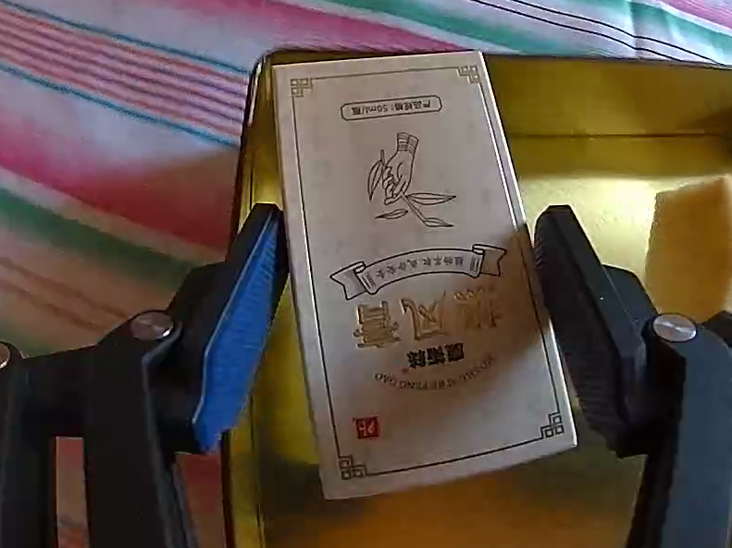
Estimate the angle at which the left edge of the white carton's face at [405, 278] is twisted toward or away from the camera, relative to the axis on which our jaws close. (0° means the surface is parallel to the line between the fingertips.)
toward the camera by 4 degrees
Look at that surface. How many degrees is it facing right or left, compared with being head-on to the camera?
right by 5 degrees
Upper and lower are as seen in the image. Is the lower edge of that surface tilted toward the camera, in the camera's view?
yes
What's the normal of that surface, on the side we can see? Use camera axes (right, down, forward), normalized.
x=0.02, y=-0.17, z=-0.99
